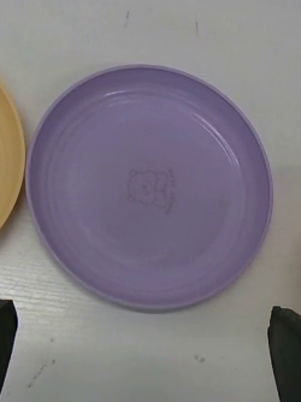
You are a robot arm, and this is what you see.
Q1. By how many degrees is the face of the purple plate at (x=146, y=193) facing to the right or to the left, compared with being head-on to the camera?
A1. 12° to the right

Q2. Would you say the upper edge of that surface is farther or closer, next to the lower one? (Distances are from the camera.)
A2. farther

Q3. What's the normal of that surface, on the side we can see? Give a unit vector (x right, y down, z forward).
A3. x=0.21, y=-0.27, z=-0.94

